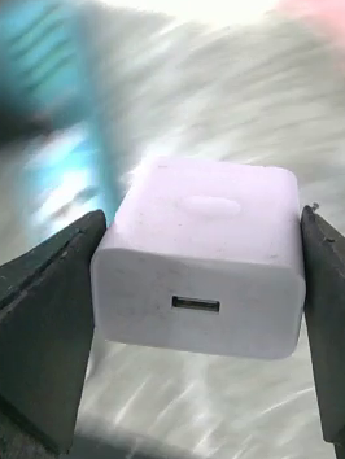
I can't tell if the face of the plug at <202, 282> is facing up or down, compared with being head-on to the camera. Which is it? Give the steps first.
Normal (right, down, forward): x=-0.21, y=0.51, z=-0.83
Result: Down
